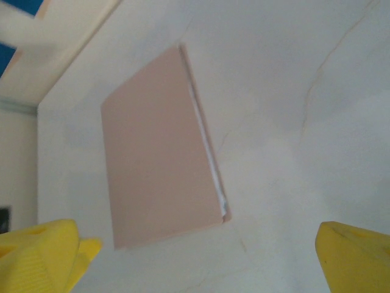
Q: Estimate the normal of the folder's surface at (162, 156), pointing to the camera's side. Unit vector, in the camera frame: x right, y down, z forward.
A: x=-0.63, y=-0.12, z=-0.77
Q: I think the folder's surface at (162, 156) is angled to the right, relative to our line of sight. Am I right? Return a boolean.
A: false
